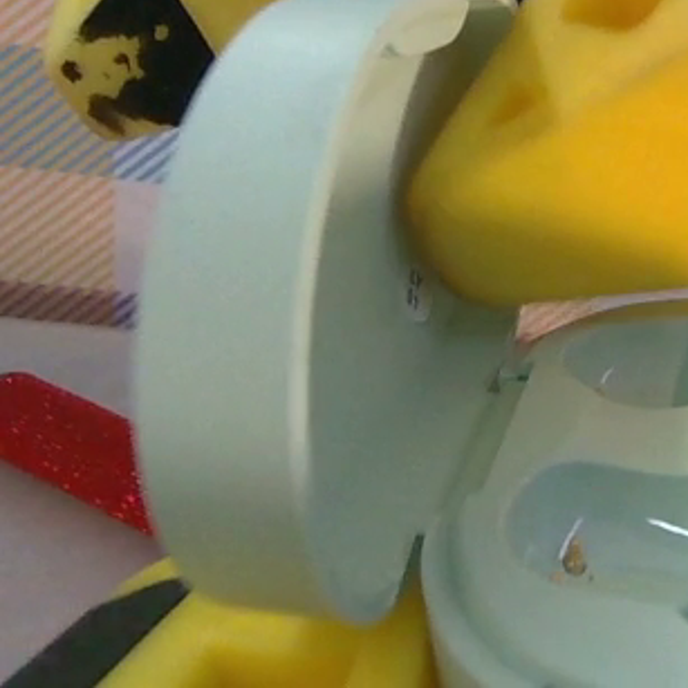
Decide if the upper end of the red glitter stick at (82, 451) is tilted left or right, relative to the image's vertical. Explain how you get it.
Ends: upper (13, 367); lower (149, 533)
Result: Left.
